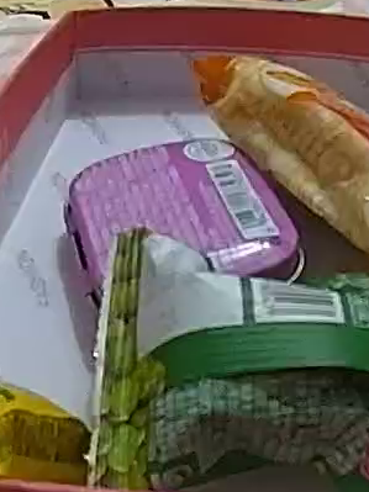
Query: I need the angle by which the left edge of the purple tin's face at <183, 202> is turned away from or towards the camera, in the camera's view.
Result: 5° away from the camera.
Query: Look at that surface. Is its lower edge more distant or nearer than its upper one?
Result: Nearer.
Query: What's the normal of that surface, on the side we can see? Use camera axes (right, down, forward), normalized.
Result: x=-0.06, y=-0.77, z=-0.64
